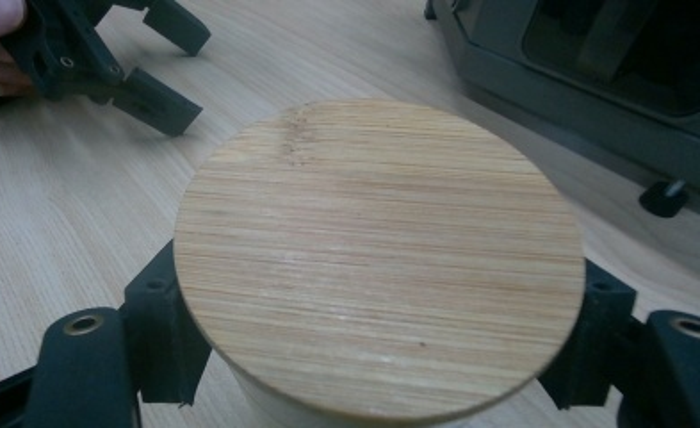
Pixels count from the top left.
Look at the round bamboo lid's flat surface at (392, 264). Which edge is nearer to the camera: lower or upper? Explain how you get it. Normal (right, down, forward): [0.06, -0.64, -0.76]
Result: The lower edge
